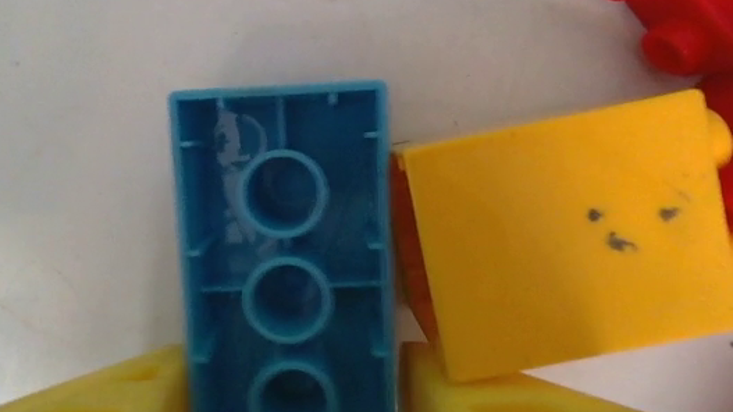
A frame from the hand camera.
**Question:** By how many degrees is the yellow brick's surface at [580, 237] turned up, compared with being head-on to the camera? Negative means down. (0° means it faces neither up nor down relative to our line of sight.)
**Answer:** -11

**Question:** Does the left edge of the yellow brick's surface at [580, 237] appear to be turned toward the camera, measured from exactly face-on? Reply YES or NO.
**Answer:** YES

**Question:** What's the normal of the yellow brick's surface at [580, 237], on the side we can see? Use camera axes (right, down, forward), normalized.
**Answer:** [0.09, 0.13, -0.99]

